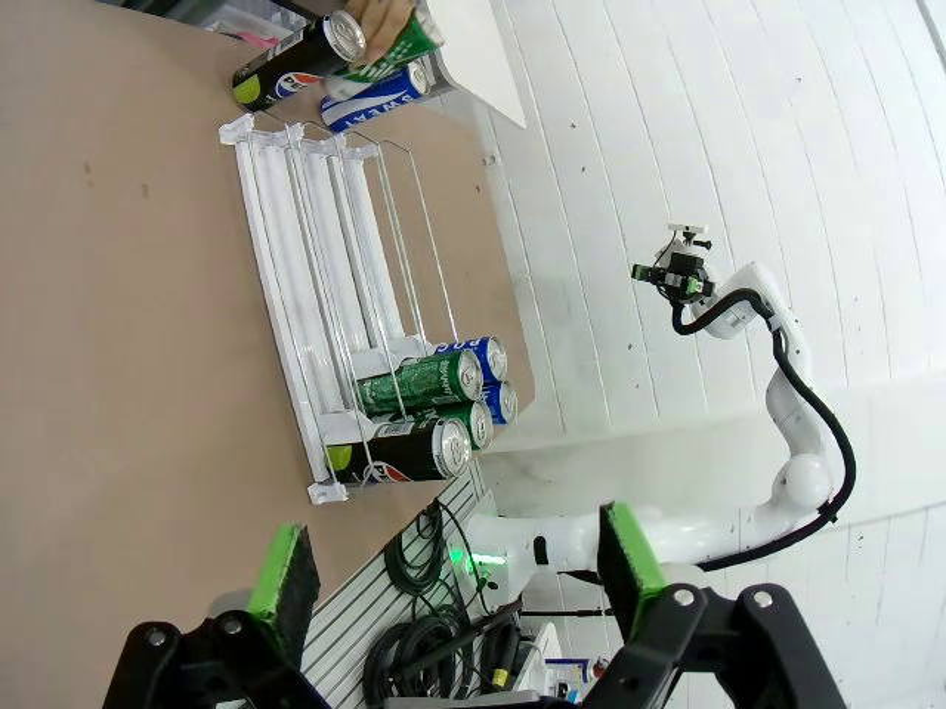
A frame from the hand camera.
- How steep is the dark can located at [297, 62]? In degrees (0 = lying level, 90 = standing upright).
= 87°.
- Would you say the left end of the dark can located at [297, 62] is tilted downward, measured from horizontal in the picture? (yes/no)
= Yes.
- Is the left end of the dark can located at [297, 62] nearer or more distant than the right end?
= More distant.
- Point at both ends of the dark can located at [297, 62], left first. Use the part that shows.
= [237, 100] and [360, 28]
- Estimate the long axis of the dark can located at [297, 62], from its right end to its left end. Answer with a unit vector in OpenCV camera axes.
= [-0.90, 0.19, 0.40]
